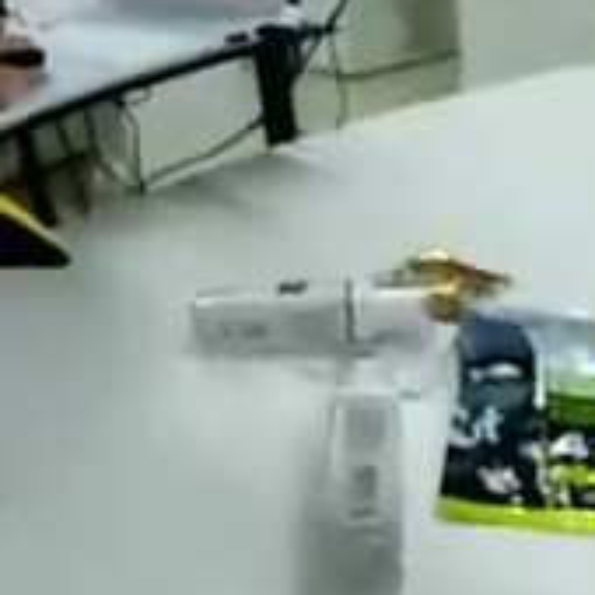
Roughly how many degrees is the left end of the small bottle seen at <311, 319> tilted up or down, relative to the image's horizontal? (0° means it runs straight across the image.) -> 1 degree down
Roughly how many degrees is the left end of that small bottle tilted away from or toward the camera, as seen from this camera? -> 10 degrees away from the camera
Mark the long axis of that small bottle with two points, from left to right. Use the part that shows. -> <190, 323> and <432, 318>
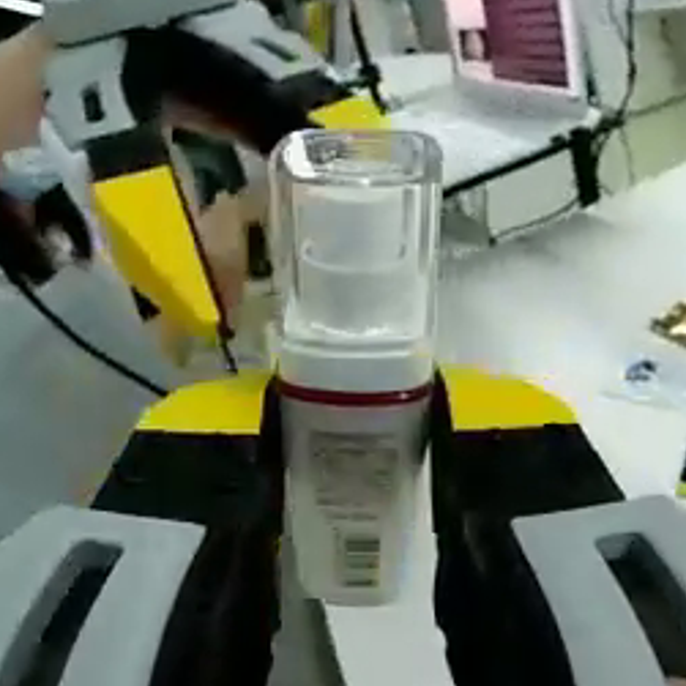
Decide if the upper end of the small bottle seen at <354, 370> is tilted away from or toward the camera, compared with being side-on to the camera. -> Toward the camera
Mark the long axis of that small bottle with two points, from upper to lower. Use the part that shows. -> <355, 132> and <353, 603>
